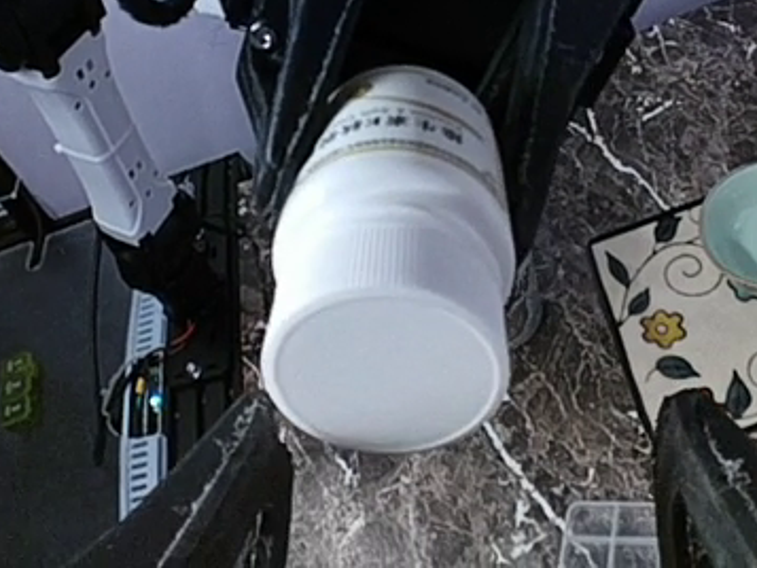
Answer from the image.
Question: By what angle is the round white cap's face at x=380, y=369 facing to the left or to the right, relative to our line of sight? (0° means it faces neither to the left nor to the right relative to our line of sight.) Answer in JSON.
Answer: {"direction": "left", "degrees": 3}

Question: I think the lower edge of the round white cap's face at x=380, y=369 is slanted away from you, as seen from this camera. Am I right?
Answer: yes

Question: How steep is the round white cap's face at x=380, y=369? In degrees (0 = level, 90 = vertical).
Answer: 70 degrees

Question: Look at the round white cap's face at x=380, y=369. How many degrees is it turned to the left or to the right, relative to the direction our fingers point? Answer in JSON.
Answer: {"direction": "right", "degrees": 4}

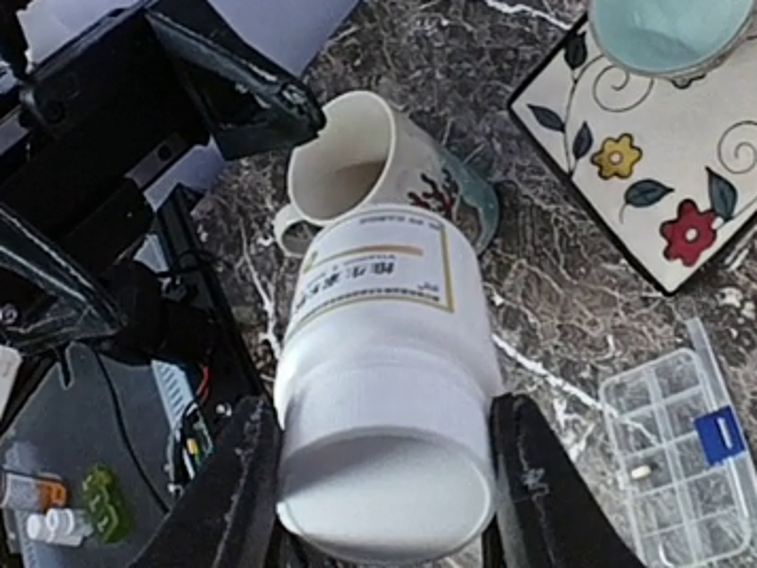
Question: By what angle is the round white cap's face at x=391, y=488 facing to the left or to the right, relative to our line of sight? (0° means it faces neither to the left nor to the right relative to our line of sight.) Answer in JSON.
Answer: {"direction": "left", "degrees": 1}

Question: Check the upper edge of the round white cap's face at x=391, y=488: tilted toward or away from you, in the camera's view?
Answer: toward

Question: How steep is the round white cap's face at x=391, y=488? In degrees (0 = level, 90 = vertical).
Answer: 57 degrees

